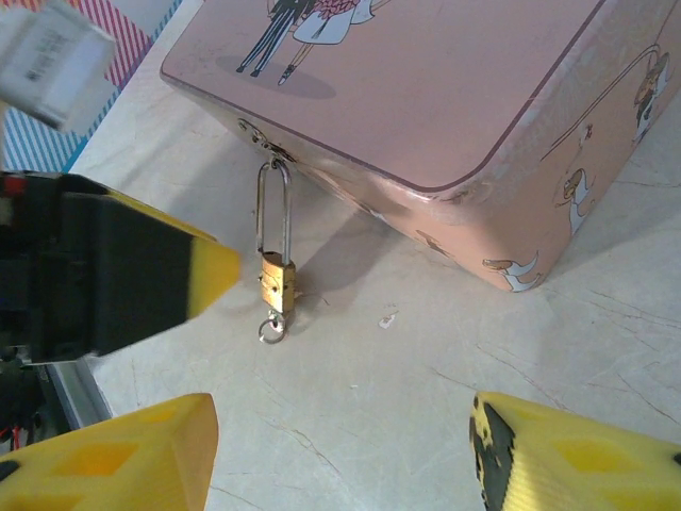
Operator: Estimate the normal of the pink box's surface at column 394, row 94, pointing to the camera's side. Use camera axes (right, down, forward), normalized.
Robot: (-0.49, -0.41, -0.77)
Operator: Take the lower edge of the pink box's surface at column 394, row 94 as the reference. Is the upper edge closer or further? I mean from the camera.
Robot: further
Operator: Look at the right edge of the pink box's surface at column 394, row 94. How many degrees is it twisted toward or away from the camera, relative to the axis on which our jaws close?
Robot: 29° toward the camera
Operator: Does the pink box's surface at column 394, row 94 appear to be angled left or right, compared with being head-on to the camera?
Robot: left
